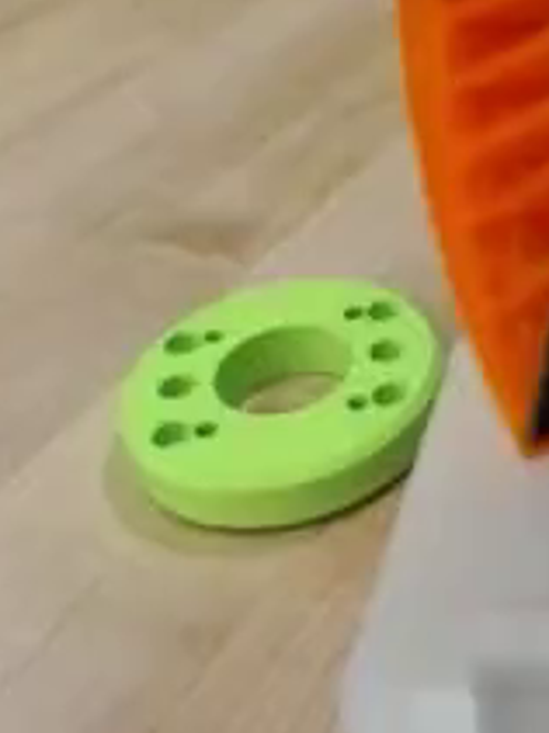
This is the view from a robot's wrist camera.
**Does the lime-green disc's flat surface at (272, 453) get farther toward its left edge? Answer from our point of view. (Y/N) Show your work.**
Normal (right, down, forward): (-0.19, -0.73, -0.65)
Result: Y

